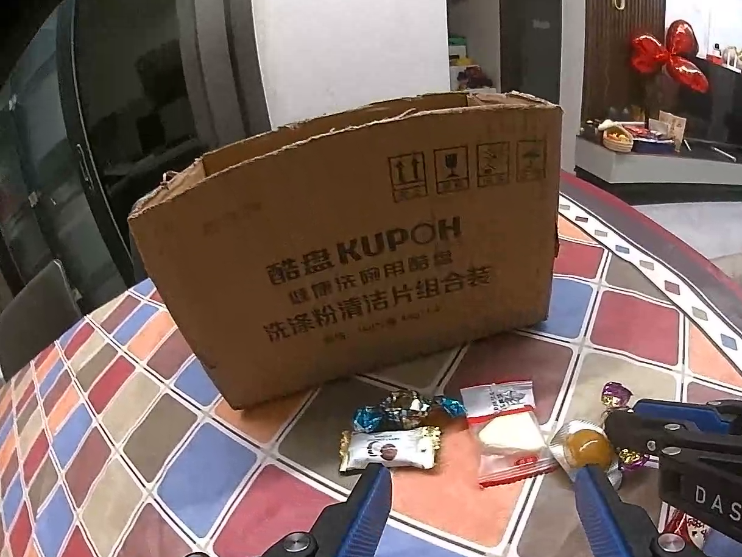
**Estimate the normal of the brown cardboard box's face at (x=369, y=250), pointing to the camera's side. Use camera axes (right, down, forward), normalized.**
x=0.13, y=0.50, z=-0.85

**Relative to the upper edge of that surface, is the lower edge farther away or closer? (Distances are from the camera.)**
Farther away.

